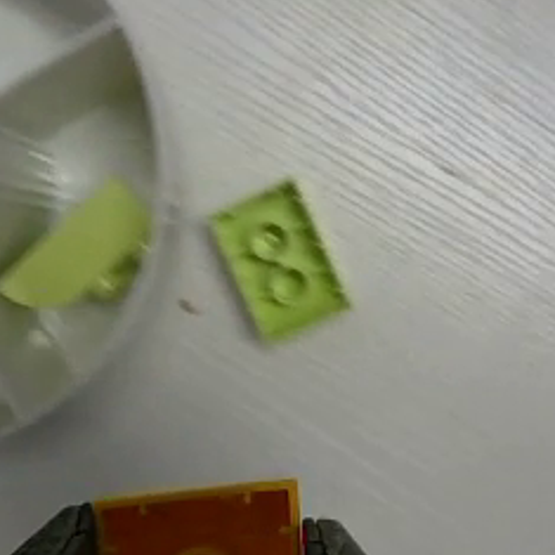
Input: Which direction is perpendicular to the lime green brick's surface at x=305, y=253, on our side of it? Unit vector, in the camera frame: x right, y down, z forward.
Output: (-0.09, 0.05, -0.99)
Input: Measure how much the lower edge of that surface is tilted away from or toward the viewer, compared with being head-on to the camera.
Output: 2 degrees away
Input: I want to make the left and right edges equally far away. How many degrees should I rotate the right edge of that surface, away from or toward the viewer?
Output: Turn it 4 degrees away from the viewer
